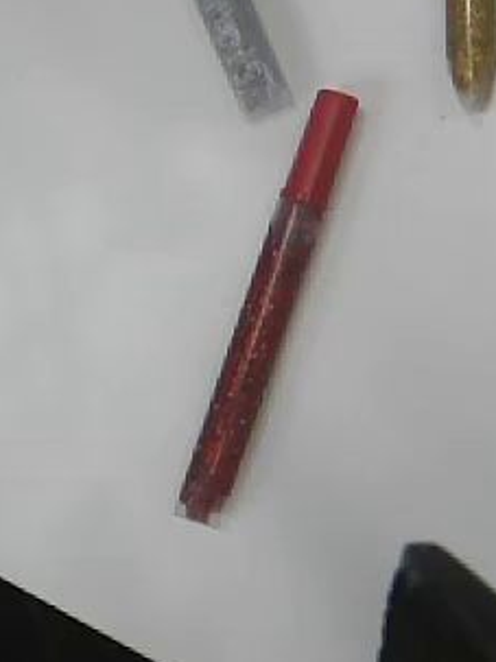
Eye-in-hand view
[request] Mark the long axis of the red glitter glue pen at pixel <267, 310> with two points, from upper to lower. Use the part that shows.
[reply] <339, 92> and <197, 521>
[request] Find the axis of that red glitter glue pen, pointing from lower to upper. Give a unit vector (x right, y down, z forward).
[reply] (0.31, -0.95, -0.05)
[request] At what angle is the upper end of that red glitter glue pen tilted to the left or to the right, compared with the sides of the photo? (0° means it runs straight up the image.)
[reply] right by 18 degrees
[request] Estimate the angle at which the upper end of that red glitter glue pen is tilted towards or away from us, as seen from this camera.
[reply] towards by 2 degrees
